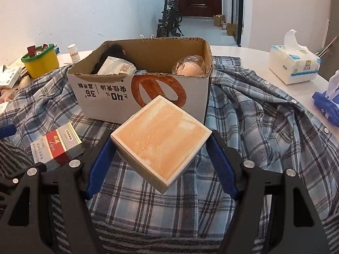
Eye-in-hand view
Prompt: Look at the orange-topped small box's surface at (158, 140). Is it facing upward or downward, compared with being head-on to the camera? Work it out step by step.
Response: Normal (right, down, forward): x=0.09, y=-0.49, z=-0.87
Result: Upward

